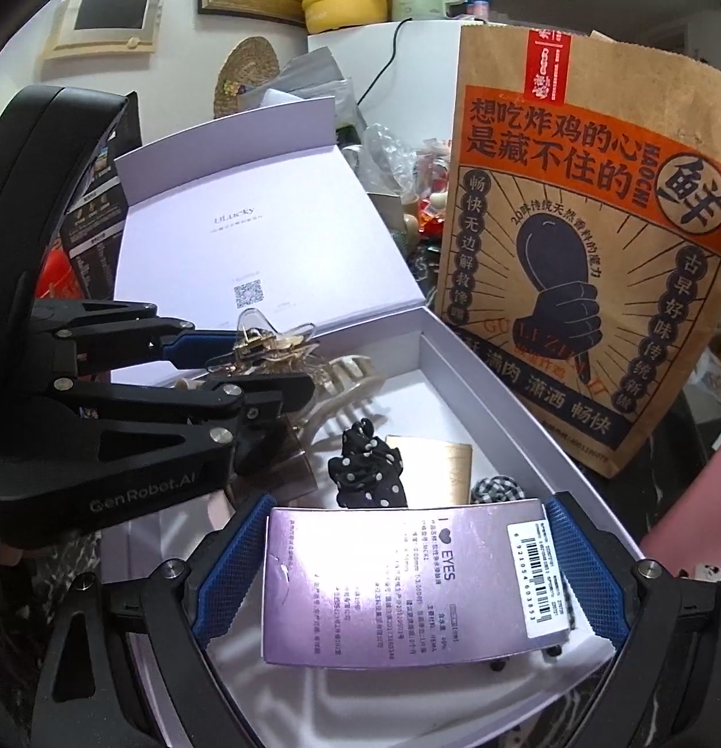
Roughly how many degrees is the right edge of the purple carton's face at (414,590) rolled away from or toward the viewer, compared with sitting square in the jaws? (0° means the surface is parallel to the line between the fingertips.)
2° away

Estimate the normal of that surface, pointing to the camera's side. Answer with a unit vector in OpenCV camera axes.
x=-0.07, y=-0.64, z=-0.76

